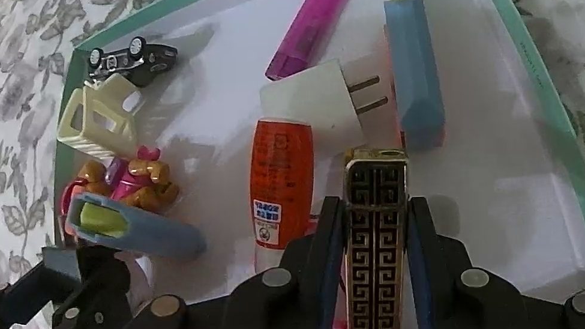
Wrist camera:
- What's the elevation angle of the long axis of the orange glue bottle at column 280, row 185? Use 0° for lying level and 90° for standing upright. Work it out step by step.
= Ends: lower column 281, row 250; upper column 281, row 119
Axis, upper to lower (right, down, forward): [-0.02, 1.00, 0.05]
Up: [-0.33, -0.23, -0.91]
Result: 16°
